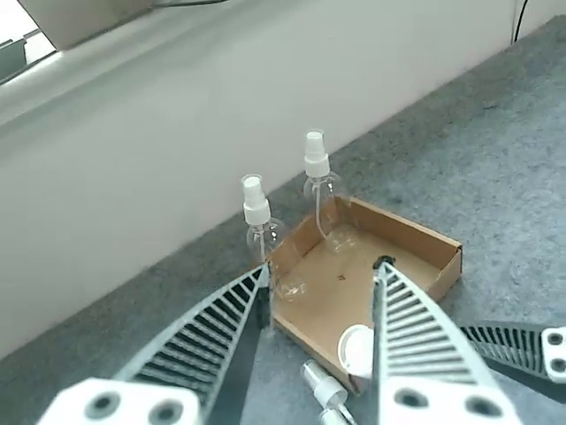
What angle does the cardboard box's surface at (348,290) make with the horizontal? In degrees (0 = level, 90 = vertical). 1 degree
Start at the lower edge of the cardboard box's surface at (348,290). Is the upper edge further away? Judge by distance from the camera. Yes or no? yes
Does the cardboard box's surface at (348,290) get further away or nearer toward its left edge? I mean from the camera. further away
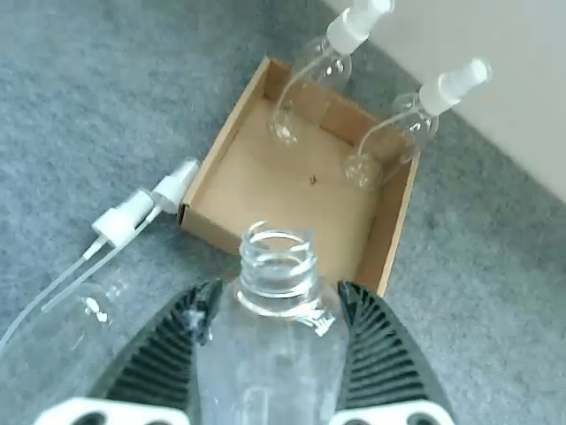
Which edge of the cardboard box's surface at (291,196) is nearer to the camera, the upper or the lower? lower
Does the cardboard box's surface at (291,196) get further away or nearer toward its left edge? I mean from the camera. nearer
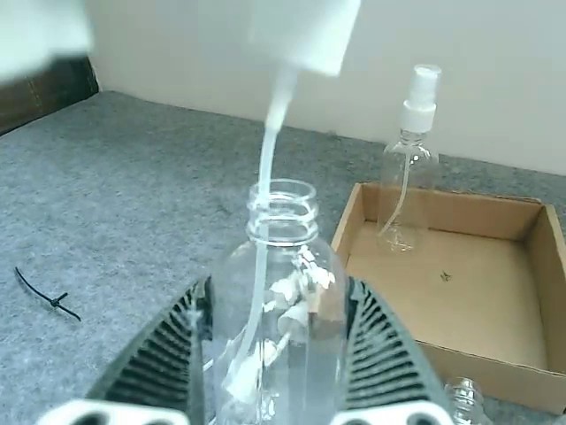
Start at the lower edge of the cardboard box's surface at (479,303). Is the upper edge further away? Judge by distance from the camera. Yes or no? yes
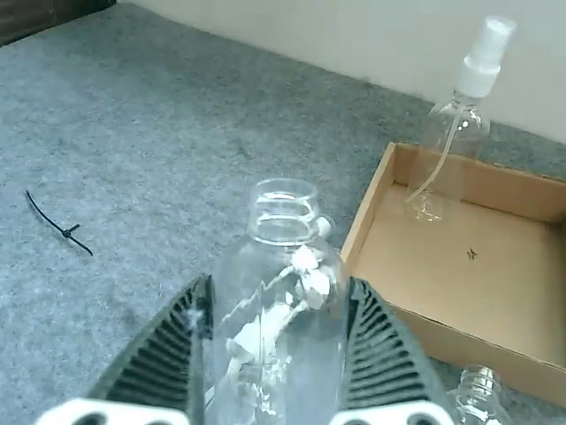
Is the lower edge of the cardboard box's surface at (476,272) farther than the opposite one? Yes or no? no
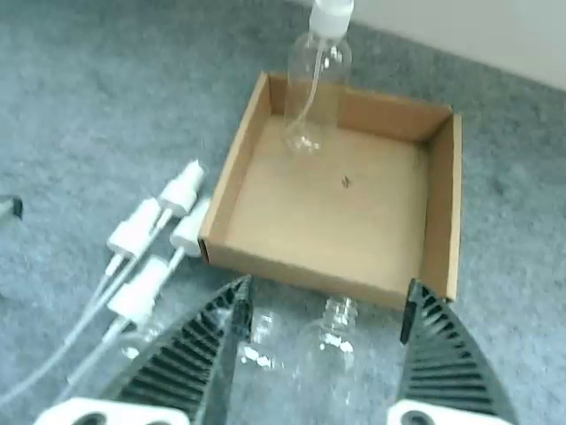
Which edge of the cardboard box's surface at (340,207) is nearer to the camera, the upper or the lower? lower
